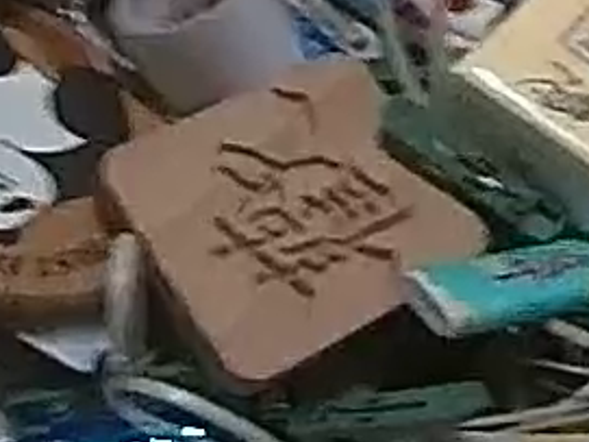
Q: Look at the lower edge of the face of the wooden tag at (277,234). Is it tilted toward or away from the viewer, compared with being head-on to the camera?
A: Toward
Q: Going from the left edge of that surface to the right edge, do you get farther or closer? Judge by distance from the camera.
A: Farther
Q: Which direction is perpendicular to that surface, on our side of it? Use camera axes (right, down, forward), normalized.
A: x=0.26, y=-0.38, z=-0.89
